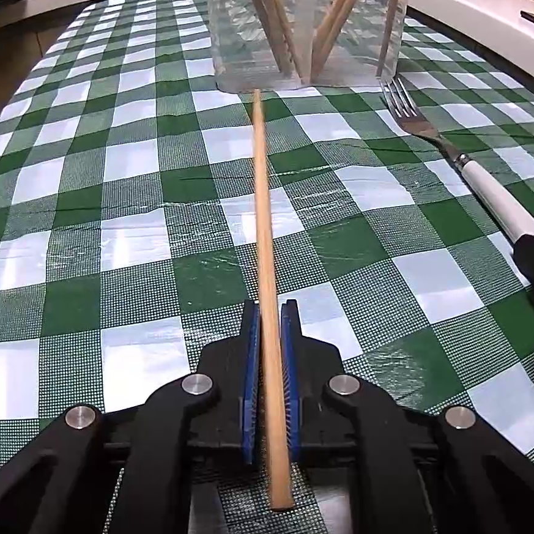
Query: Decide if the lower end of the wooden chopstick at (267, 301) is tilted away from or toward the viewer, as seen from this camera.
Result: Toward
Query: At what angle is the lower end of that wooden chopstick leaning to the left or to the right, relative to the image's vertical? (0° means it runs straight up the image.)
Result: 3 deg right
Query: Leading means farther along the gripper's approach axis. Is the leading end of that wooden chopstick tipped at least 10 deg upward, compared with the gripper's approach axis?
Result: Yes
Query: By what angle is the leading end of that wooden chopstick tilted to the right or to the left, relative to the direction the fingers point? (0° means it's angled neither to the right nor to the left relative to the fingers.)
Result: 3 deg left
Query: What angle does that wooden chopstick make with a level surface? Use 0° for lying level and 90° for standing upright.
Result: 4 deg
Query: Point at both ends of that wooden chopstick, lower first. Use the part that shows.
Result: (280, 509) and (257, 89)
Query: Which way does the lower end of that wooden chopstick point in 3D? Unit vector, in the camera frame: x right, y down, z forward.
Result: (0.04, 0.75, -0.66)
